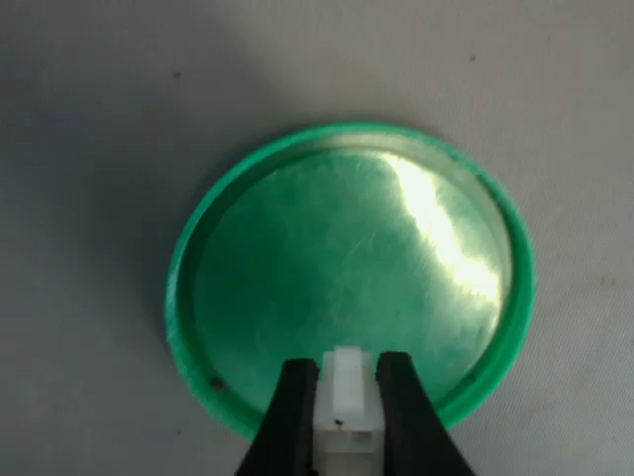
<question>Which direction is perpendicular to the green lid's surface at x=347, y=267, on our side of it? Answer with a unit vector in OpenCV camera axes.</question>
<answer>x=0.10, y=0.36, z=-0.93</answer>
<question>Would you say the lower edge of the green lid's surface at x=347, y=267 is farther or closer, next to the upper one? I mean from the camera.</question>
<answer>Farther</answer>
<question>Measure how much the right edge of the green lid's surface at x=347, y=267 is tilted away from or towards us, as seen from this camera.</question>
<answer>Away by 9°</answer>
